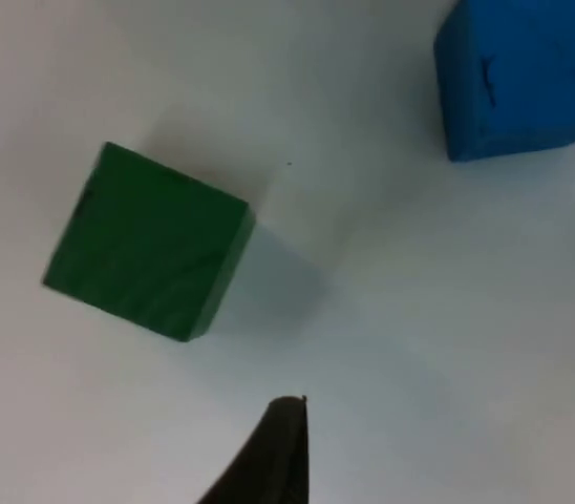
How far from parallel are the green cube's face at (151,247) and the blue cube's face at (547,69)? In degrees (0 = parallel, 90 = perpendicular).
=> 1 deg.
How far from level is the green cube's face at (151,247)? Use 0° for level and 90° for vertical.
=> 0 deg.
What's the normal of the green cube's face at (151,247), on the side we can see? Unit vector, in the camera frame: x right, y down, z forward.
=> [0.00, -0.06, -1.00]
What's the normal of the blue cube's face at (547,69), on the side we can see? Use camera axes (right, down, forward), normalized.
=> [-0.01, -0.05, -1.00]
